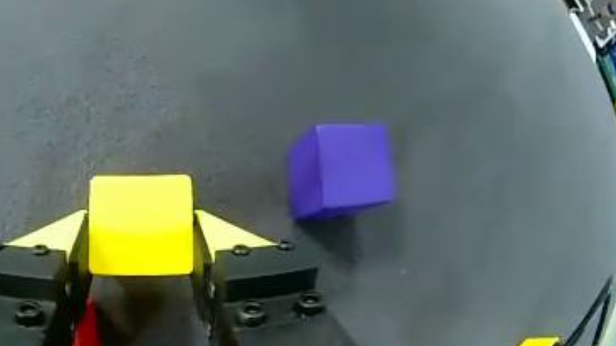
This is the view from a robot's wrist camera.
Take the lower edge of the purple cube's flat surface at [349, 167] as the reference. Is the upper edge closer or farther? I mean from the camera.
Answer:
farther
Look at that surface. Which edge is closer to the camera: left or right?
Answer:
left
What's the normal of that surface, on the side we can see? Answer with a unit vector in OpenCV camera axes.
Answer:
x=0.39, y=-0.22, z=-0.90
